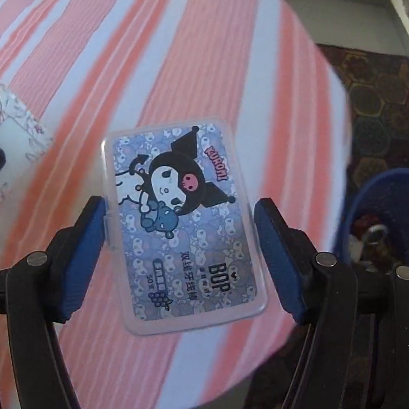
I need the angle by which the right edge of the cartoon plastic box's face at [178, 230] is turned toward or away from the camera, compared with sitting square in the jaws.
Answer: 2 degrees toward.
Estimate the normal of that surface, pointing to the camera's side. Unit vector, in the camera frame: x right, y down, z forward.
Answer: x=0.05, y=-0.16, z=-0.99
